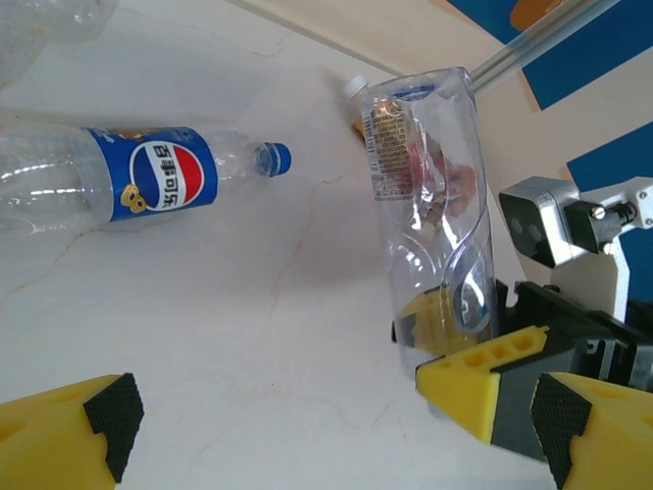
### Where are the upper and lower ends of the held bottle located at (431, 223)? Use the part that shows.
(411, 75) and (450, 369)

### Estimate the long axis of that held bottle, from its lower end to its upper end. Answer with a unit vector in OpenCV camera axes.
(-0.20, -0.94, -0.27)

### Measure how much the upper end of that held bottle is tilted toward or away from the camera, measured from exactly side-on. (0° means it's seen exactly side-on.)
Toward the camera by 17 degrees

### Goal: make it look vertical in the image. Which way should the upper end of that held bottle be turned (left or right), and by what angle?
Turn it right by 8 degrees

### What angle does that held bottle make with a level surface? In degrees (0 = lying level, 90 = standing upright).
24 degrees

